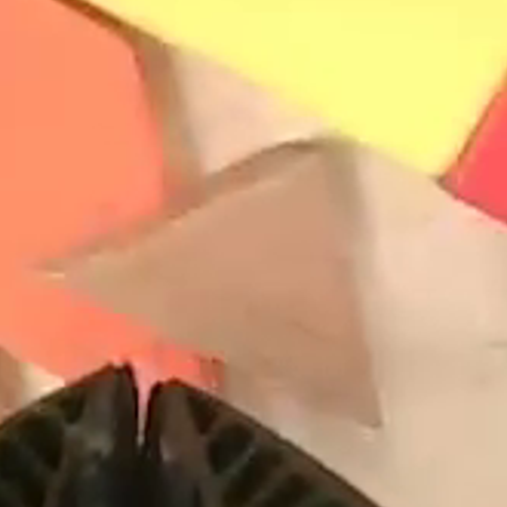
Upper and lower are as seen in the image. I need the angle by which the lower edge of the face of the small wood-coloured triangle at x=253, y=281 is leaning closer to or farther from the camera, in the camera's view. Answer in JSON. {"direction": "farther", "degrees": 21}
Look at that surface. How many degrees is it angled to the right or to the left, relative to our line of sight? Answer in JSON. {"direction": "right", "degrees": 9}
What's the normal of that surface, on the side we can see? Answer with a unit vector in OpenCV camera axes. [0.15, 0.34, -0.93]
